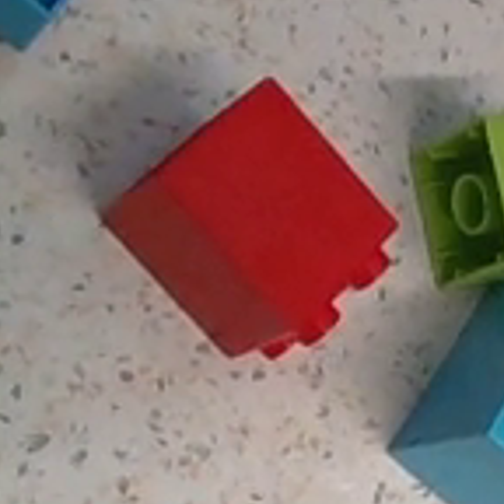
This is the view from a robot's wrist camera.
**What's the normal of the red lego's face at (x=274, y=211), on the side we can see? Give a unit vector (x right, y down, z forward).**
x=0.39, y=-0.21, z=-0.90

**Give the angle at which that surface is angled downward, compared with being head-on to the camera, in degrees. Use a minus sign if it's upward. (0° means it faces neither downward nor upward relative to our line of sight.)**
-15

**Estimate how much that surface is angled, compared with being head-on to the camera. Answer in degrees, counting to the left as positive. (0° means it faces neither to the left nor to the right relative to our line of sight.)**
-25

